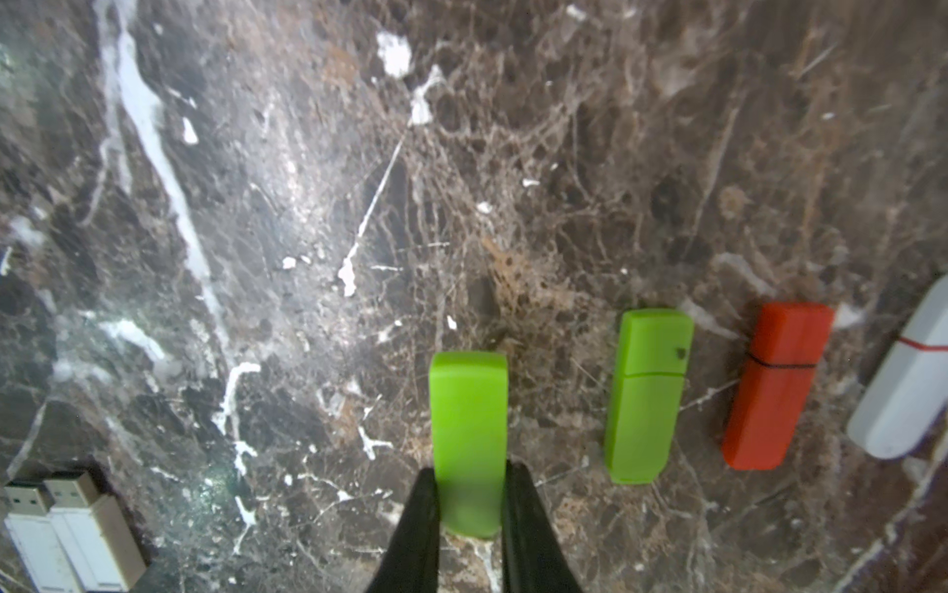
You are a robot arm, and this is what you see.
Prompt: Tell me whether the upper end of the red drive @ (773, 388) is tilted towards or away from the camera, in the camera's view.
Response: towards

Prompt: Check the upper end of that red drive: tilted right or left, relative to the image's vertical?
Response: right

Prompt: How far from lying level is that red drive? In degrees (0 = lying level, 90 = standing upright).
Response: 1°

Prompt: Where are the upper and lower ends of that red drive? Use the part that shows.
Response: (801, 299) and (746, 475)

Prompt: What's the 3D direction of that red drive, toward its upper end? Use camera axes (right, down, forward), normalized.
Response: (0.00, -0.94, -0.33)

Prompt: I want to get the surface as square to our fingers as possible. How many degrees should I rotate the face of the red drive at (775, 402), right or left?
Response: turn it right by 2°

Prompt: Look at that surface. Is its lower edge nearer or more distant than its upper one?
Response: more distant

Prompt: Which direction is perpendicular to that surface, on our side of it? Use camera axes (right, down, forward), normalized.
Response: (-0.03, 0.34, -0.94)

